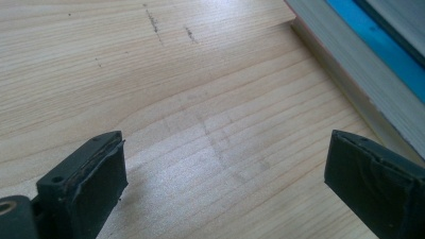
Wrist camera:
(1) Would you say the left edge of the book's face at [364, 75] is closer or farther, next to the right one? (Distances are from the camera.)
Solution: Farther
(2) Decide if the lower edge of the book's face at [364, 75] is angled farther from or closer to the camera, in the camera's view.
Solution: Farther
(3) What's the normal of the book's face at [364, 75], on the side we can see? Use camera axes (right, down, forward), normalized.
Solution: (-0.85, 0.33, -0.40)
